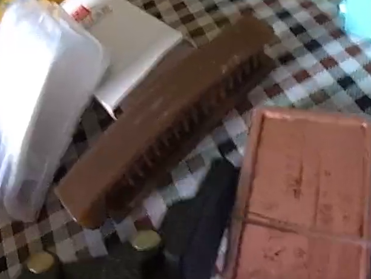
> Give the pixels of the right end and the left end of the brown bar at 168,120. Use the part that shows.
268,25 and 74,218
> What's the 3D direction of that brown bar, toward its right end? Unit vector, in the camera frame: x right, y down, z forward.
[0.69, -0.70, 0.15]
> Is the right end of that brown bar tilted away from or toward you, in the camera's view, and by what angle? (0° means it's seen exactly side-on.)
Away by 10 degrees
